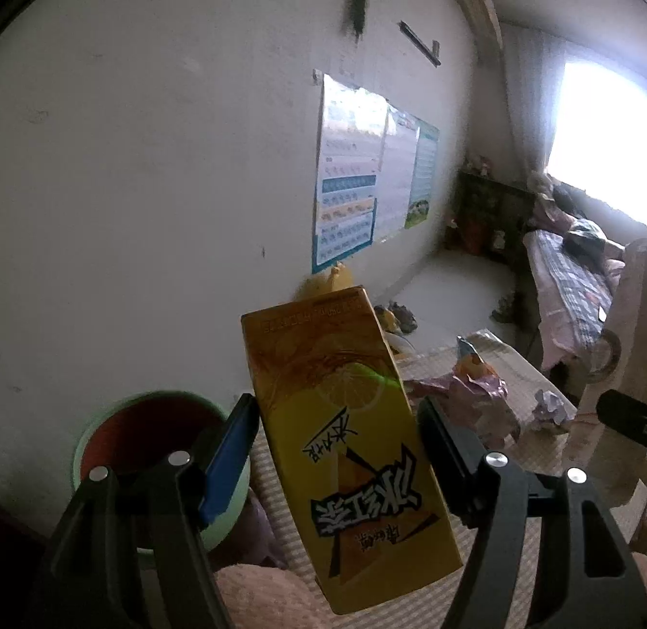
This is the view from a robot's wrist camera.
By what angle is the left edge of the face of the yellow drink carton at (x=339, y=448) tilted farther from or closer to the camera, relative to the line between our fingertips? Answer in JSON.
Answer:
{"direction": "none", "degrees": 0}
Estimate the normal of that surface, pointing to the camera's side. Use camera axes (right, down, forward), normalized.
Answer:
x=-0.04, y=-0.48, z=-0.88
